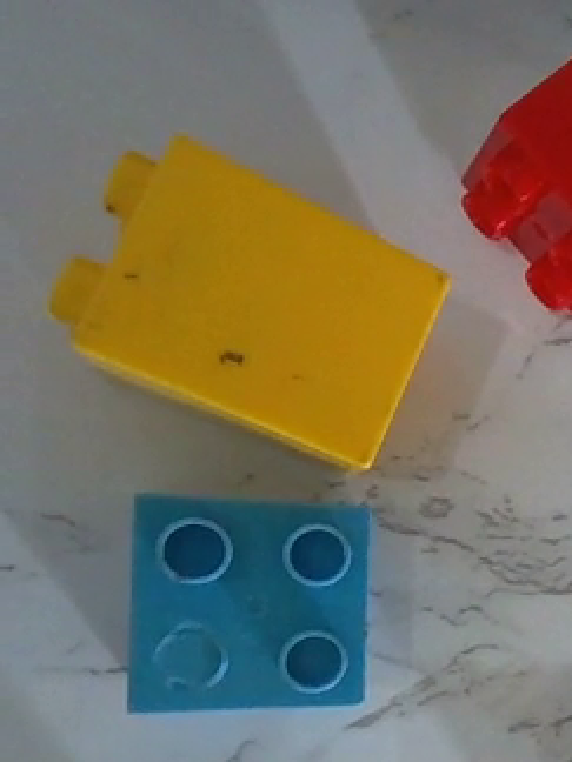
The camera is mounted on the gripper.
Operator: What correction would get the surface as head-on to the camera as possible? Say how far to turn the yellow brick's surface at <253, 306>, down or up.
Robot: Turn it down by 12 degrees.
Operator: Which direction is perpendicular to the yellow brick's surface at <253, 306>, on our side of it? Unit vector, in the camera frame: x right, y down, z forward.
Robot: (0.03, -0.14, -0.99)
